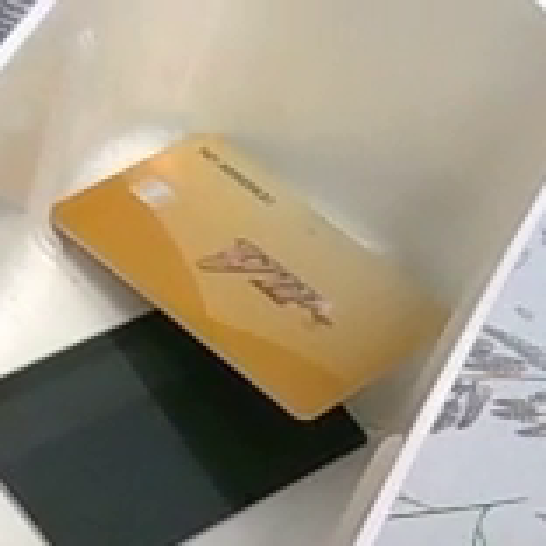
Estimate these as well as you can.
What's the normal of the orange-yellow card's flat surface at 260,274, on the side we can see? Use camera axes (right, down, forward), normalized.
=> [0.19, -0.75, -0.64]
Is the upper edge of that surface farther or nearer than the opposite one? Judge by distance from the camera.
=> Farther
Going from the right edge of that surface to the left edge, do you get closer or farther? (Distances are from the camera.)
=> Closer
